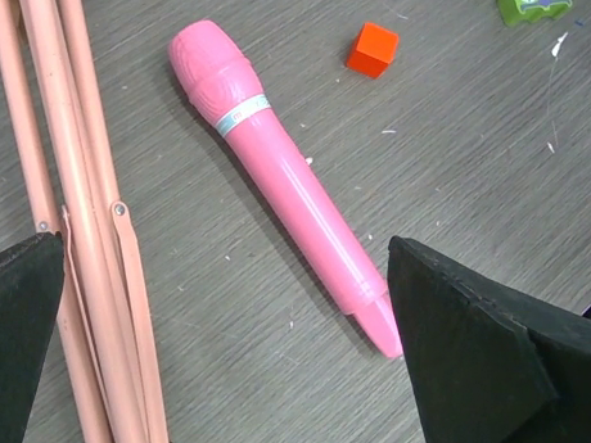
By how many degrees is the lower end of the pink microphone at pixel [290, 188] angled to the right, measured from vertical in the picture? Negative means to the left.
34

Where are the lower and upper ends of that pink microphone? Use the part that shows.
[402, 354] and [183, 29]

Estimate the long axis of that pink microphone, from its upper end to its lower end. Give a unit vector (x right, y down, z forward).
x=0.55, y=0.83, z=0.04

